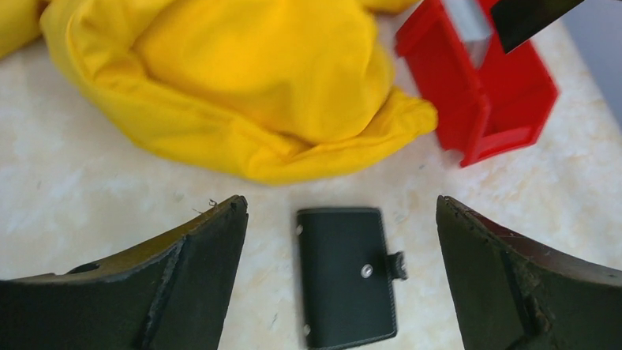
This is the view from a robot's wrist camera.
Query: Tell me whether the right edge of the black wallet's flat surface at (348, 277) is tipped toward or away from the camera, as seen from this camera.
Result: Away from the camera
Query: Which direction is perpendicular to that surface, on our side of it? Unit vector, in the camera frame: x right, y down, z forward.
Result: [0.34, -0.28, -0.90]
